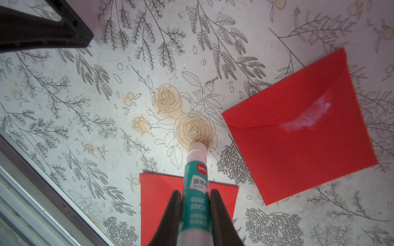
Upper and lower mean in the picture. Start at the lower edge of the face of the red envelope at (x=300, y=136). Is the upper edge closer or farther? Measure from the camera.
closer
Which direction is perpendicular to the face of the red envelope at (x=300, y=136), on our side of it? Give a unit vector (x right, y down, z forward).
x=-0.08, y=0.26, z=-0.96
